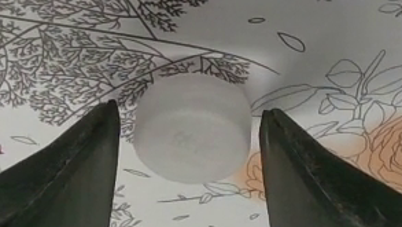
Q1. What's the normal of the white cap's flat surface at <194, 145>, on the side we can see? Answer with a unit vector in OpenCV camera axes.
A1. x=-0.06, y=0.66, z=-0.75

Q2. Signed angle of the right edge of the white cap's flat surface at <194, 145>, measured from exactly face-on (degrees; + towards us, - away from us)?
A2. 6

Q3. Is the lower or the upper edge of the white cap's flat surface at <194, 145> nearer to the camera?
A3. upper

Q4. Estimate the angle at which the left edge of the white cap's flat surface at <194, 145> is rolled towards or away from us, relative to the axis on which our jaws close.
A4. away by 4°

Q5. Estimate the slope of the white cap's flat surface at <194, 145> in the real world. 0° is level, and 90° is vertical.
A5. 4°

